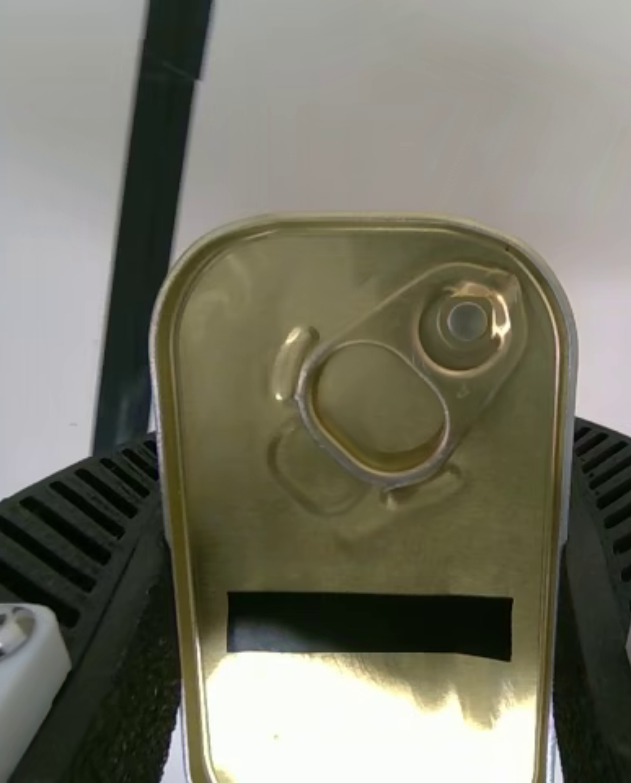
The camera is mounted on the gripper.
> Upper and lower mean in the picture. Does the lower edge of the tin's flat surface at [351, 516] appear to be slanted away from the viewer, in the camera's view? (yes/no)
yes
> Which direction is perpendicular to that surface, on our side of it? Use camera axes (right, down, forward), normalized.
(-0.17, 0.15, -0.97)
